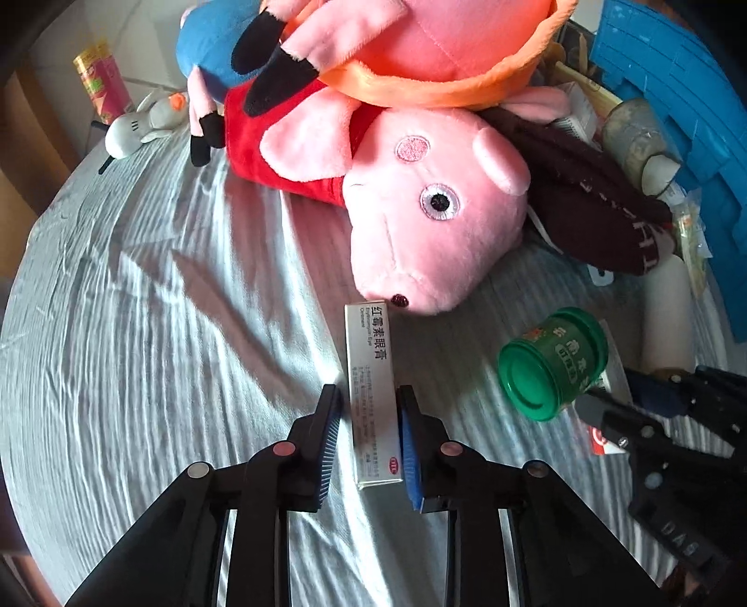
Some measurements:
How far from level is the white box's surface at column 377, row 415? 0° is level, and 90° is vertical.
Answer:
4°
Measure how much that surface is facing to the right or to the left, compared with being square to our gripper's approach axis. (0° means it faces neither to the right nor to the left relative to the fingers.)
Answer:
5° to the left
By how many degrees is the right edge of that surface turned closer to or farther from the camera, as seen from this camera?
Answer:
2° closer to the camera
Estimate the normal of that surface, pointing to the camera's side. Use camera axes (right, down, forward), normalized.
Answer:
(-0.04, -0.46, -0.89)
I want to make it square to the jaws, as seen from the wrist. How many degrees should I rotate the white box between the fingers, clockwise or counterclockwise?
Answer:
turn it 6° clockwise
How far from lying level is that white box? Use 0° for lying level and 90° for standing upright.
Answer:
0°
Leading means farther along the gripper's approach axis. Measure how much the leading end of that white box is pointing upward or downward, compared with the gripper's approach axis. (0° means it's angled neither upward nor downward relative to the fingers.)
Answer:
52° upward
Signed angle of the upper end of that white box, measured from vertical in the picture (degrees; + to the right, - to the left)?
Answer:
-5
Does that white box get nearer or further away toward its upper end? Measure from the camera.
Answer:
further away
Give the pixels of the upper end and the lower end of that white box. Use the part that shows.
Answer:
column 364, row 302 and column 380, row 487
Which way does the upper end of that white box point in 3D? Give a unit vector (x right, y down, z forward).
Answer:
(-0.09, -0.90, 0.44)
